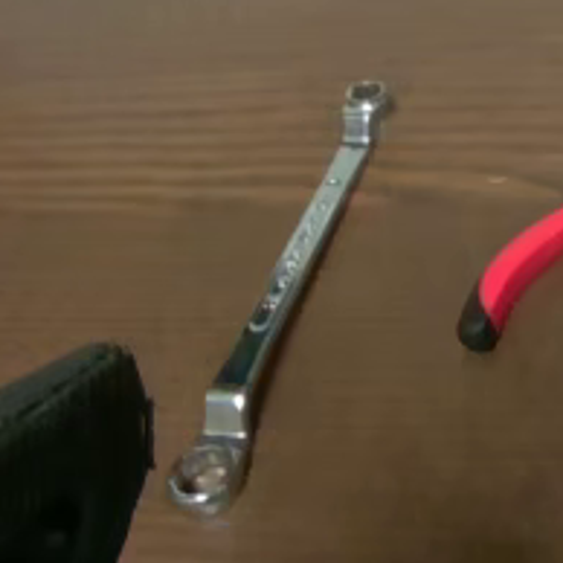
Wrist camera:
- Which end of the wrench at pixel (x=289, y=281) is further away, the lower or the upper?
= the upper end
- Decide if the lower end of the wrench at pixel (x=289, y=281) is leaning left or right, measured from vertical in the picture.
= left
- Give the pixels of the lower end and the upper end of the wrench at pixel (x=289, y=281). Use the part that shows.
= (x=183, y=508) and (x=381, y=84)
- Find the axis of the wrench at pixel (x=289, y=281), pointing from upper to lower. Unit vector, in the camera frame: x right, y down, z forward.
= [-0.33, 0.76, -0.56]
